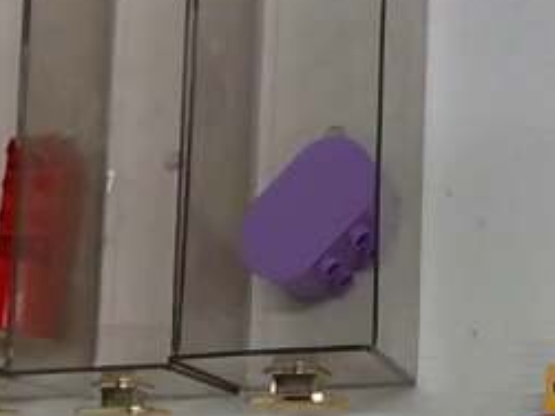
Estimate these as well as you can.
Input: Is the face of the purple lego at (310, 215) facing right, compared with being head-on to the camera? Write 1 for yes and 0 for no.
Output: 0
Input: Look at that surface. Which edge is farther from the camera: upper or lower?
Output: upper
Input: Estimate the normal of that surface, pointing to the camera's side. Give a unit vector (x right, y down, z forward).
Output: [-0.39, -0.35, -0.85]
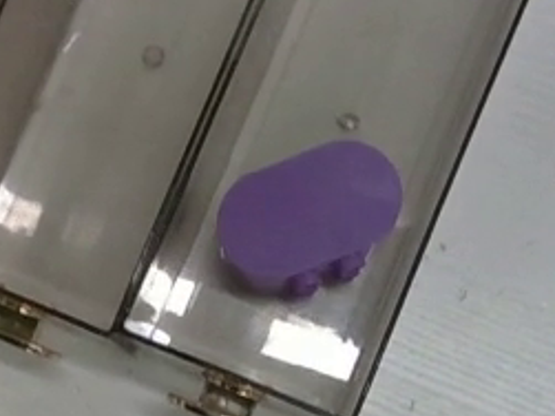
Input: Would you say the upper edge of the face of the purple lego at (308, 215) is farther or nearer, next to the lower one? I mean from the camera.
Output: farther
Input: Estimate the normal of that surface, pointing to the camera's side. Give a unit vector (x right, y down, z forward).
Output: [0.02, -0.27, -0.96]
